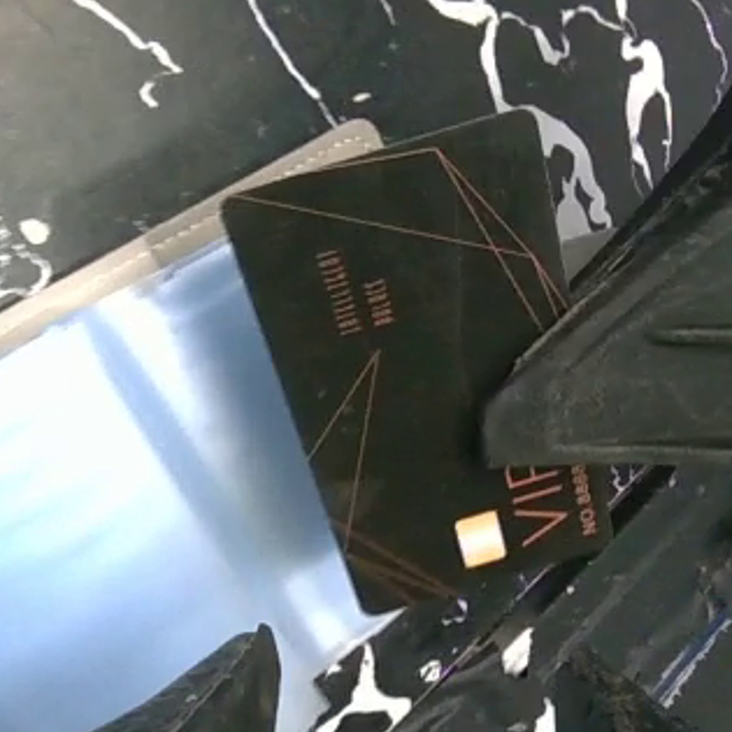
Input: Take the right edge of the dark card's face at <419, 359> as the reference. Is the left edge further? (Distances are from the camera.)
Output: No
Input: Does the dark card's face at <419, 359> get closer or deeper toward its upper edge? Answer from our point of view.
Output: Closer
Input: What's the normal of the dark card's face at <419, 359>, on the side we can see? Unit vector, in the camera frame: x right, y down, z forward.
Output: [0.09, 0.25, -0.96]
